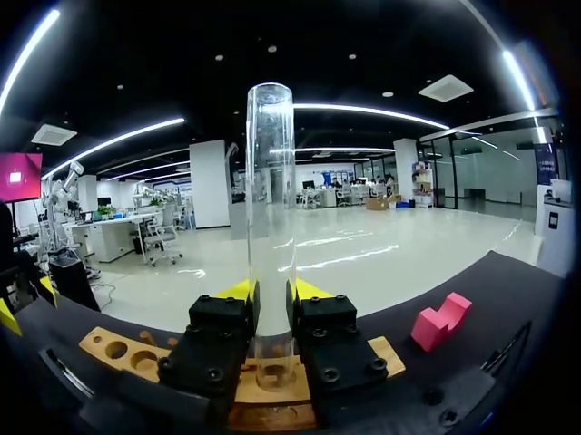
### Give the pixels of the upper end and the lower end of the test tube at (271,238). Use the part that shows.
(272,83) and (273,390)

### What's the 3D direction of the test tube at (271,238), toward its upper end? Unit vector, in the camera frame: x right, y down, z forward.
(-0.01, -1.00, 0.02)

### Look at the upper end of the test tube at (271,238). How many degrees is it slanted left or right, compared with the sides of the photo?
0 deg.

